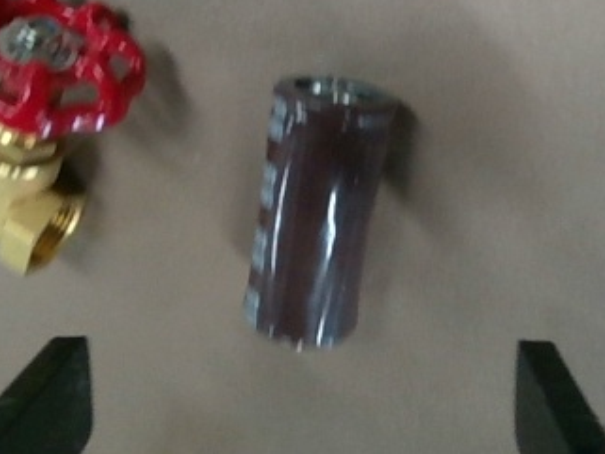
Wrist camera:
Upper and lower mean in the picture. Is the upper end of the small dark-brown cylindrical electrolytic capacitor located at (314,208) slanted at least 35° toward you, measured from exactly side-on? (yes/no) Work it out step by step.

Ends: upper (332,76); lower (295,347)
Axis, lower to upper (right, down, forward): [0.12, -0.91, -0.39]
Result: No

